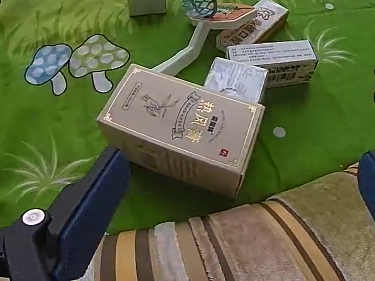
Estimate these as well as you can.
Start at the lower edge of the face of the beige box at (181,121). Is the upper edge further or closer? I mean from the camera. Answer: Further
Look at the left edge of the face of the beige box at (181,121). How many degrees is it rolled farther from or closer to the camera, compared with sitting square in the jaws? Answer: Closer to the camera by 6°
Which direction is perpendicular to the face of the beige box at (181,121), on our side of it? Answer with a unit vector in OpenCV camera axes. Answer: x=-0.03, y=-0.43, z=-0.90
